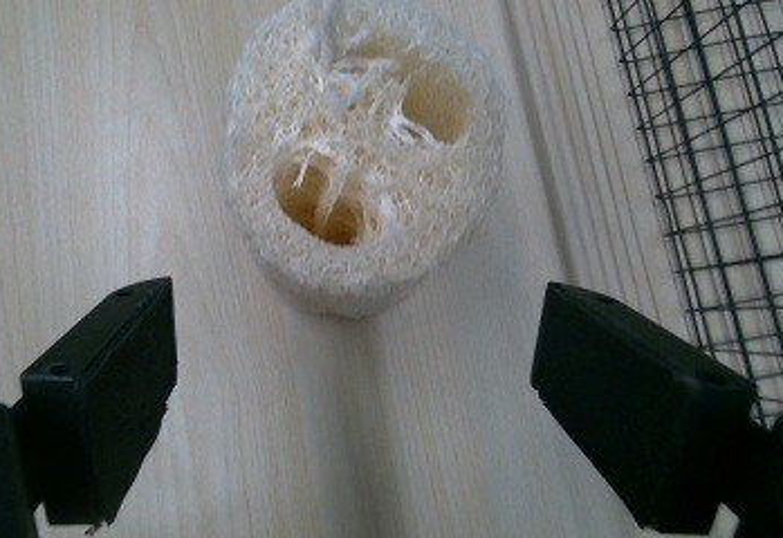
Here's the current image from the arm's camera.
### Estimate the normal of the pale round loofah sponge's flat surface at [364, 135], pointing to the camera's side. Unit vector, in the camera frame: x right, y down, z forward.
[0.27, 0.00, -0.96]

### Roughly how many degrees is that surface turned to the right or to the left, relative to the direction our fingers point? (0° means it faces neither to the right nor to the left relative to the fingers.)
6° right.

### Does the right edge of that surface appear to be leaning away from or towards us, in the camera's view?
Away.

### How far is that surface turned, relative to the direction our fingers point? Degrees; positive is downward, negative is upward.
-18

